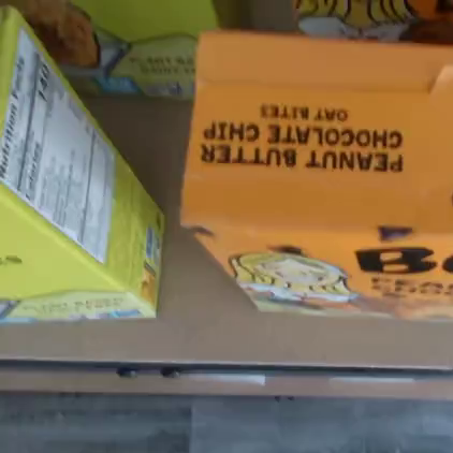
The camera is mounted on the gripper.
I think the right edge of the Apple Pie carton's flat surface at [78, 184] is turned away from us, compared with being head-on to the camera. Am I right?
yes
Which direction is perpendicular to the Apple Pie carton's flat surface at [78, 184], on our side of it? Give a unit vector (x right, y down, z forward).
x=0.98, y=0.01, z=-0.17
